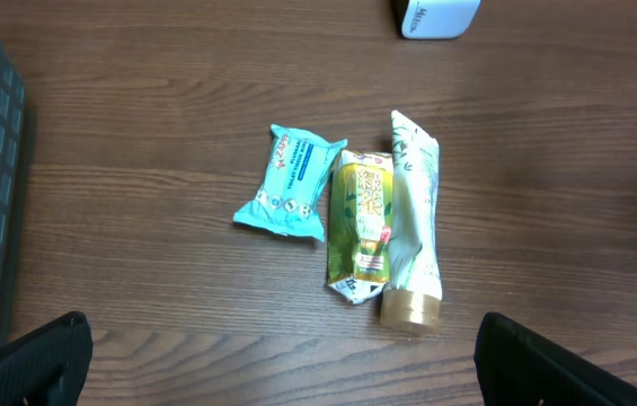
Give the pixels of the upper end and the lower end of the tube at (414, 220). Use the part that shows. (416, 109) and (410, 333)
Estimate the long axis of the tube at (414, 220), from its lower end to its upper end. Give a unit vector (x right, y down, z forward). [0.13, -0.90, 0.41]
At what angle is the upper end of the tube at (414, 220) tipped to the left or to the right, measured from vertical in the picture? right by 2°
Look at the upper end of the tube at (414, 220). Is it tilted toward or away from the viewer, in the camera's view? away
